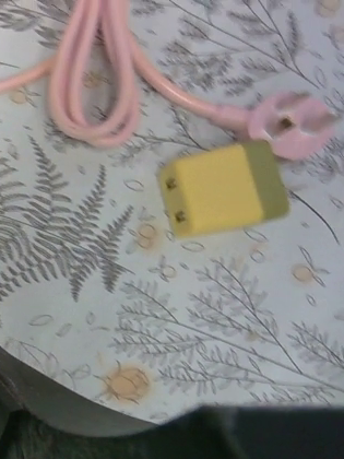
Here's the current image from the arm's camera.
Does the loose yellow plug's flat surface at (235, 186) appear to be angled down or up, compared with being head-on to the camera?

Up

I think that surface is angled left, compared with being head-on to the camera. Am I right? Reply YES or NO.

NO

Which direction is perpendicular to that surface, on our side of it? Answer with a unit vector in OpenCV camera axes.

(0.34, -0.18, -0.93)

